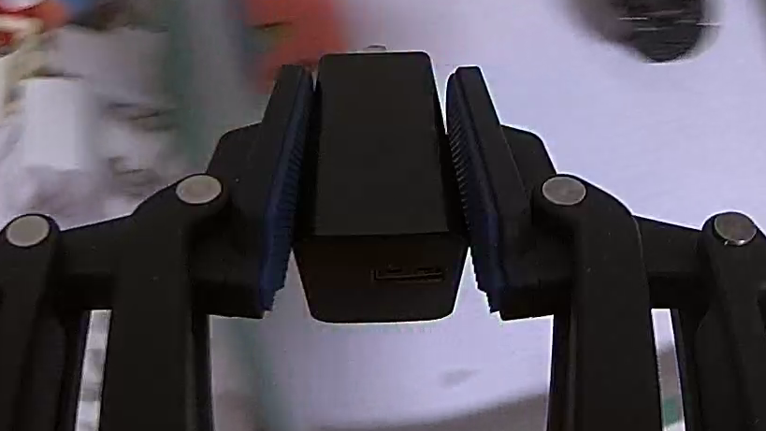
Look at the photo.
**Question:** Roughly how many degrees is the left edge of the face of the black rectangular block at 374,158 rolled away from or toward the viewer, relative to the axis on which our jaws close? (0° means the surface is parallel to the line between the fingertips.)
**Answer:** 1° toward the viewer

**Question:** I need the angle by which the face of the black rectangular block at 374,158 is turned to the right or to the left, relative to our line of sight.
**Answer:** 2° to the right

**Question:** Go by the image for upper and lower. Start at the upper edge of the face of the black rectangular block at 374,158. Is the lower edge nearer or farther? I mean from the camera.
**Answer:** nearer

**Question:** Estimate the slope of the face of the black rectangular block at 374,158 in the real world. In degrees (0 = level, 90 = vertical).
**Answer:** 46°

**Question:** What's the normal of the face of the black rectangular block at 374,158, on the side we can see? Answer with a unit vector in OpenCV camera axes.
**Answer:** [0.03, -0.58, -0.81]

